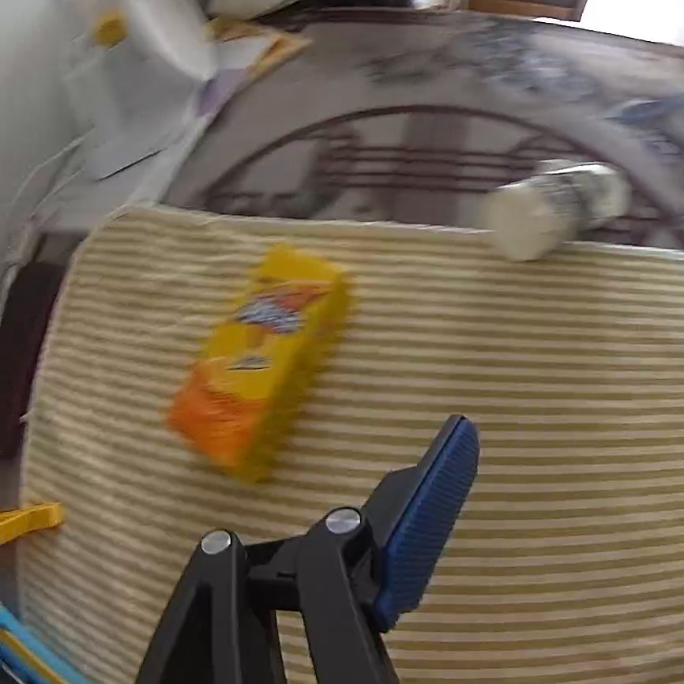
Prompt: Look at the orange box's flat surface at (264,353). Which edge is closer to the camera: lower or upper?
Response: The lower edge

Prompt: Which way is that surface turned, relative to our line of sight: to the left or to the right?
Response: To the left

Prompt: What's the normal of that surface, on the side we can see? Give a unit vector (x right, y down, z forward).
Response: [-0.21, -0.48, -0.85]

